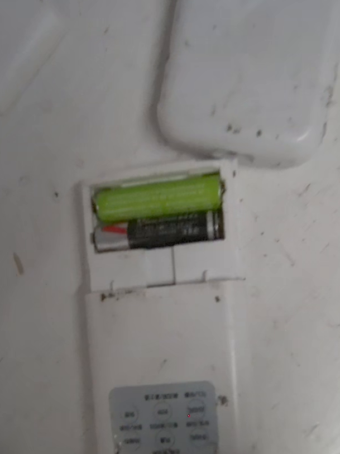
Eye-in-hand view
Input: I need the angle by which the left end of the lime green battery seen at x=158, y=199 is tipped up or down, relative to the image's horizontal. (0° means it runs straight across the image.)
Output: 9° down
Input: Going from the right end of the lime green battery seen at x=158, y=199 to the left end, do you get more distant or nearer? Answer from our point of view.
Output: more distant
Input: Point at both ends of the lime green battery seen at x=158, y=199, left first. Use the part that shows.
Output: x=94, y=209 and x=221, y=189
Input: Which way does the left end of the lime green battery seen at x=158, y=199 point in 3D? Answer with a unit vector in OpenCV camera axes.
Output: [-0.97, 0.13, 0.22]
